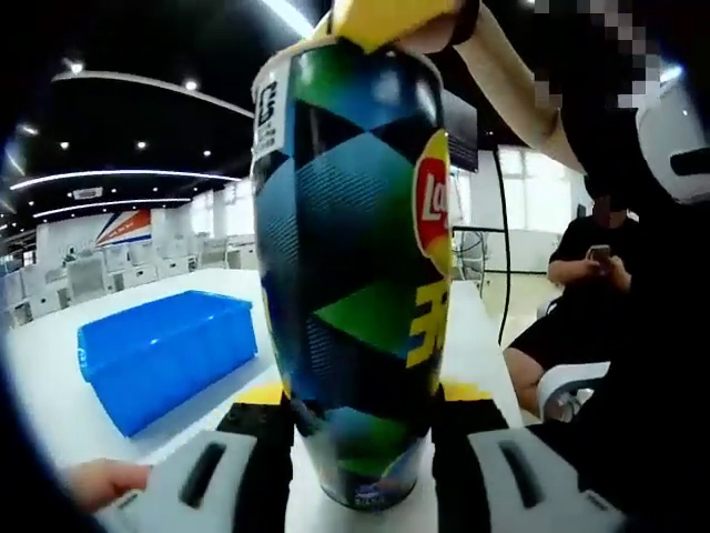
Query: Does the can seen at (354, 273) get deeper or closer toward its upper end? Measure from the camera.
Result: Closer.
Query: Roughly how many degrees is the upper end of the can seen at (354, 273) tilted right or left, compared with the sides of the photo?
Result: Left by 3 deg.
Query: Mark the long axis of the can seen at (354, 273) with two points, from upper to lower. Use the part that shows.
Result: (343, 36) and (372, 509)
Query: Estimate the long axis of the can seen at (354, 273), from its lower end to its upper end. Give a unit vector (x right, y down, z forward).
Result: [-0.06, -0.98, -0.20]
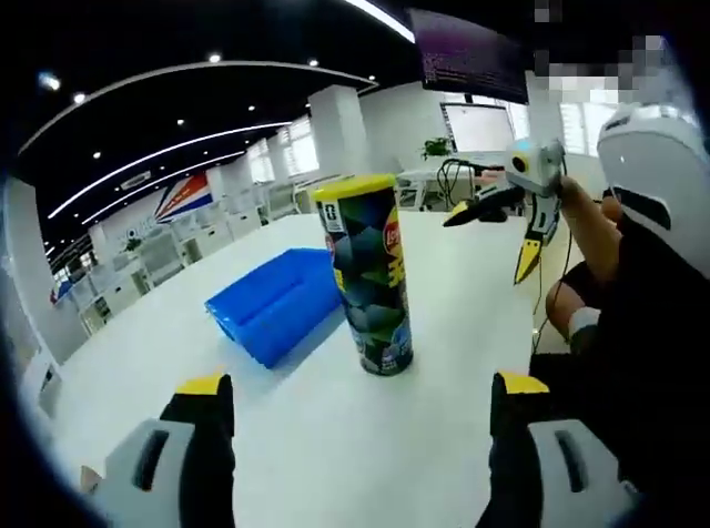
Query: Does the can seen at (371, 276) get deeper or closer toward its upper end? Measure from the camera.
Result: Closer.
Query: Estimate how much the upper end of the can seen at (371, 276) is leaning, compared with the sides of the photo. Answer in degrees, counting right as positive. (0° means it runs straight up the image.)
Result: -10
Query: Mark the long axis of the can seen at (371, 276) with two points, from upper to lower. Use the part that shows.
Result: (353, 176) and (389, 376)
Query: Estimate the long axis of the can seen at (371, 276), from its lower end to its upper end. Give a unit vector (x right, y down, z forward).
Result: [-0.19, -0.88, -0.43]
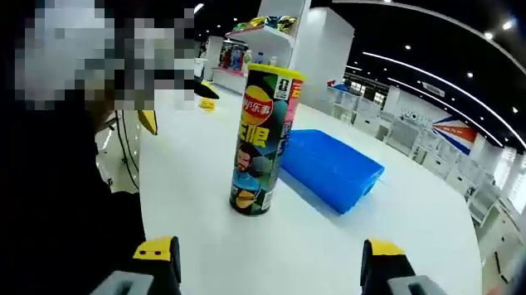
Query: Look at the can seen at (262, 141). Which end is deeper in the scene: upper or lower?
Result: Lower.
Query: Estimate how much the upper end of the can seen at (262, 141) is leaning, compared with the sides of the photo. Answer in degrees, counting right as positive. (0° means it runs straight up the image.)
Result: 12
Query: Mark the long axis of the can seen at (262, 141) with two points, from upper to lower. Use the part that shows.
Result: (279, 67) and (247, 215)
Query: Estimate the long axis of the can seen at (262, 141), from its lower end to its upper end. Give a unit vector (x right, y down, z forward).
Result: [0.19, -0.88, -0.43]
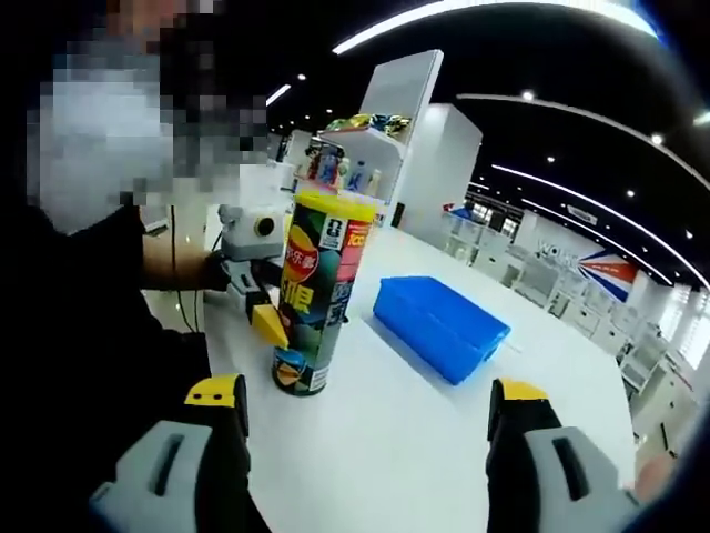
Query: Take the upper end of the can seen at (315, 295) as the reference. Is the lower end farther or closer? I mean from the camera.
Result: Farther.
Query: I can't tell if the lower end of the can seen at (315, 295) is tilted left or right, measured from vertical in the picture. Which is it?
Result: Left.
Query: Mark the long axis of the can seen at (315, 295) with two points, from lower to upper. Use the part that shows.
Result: (301, 395) and (334, 196)
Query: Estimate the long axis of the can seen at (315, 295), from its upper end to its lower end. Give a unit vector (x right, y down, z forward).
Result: [-0.22, 0.91, 0.34]
